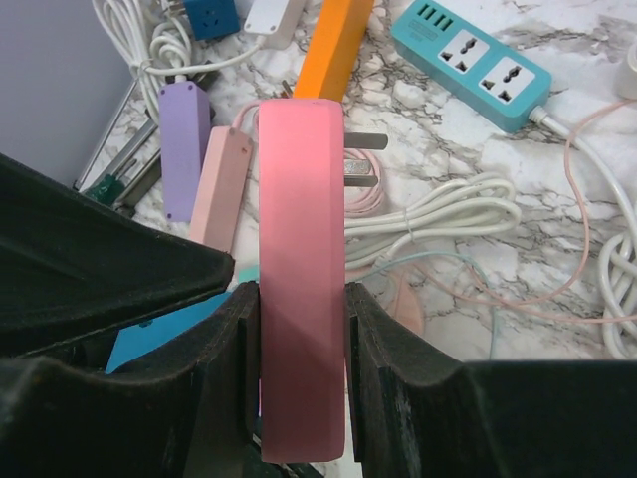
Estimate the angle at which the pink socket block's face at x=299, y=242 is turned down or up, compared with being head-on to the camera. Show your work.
Normal (right, down, forward): [0.02, -0.07, -1.00]
Result: 4 degrees up
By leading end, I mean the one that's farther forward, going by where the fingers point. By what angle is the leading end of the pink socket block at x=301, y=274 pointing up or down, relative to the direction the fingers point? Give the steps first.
Ends: upper x=299, y=98; lower x=303, y=462
Axis, lower to upper (right, down, forward): [-0.01, -1.00, 0.06]
Fingers: [0.00, -0.76, 0.65]
Result: 37 degrees up
